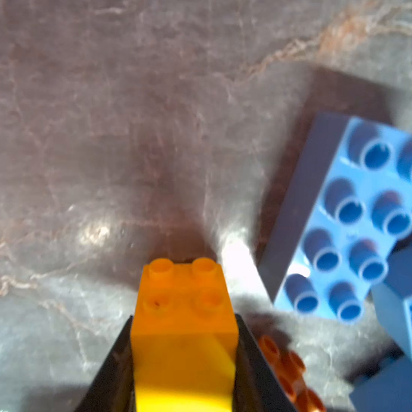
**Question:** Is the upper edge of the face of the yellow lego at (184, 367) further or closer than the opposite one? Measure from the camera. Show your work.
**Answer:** Normal (right, down, forward): x=0.09, y=0.28, z=-0.96
Result: Closer

